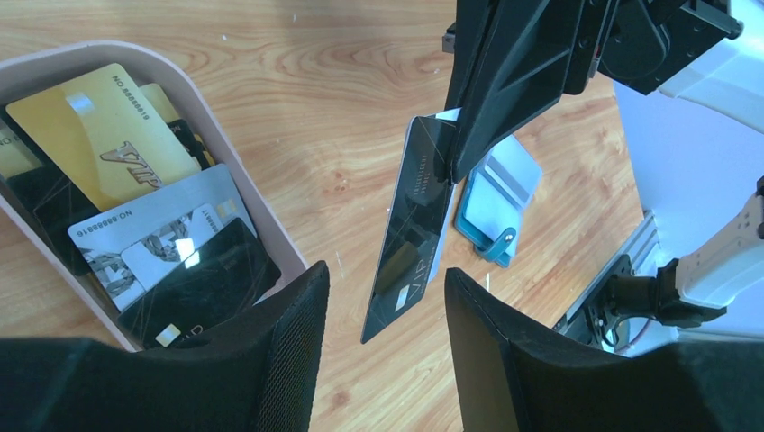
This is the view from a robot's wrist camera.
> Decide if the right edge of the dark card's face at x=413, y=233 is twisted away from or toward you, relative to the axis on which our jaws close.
Away.
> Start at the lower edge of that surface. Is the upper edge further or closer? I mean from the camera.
Closer.
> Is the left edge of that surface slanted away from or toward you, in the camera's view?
Toward.
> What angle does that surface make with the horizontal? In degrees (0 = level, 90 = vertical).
24°.
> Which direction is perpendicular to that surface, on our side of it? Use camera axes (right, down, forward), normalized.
(0.69, 0.30, -0.66)
